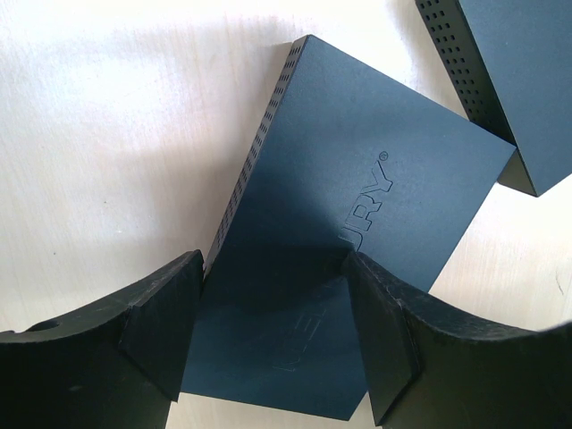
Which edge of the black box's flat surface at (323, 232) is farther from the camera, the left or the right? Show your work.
Normal (right, down, forward): [0.17, 0.33, -0.93]
Result: The right edge
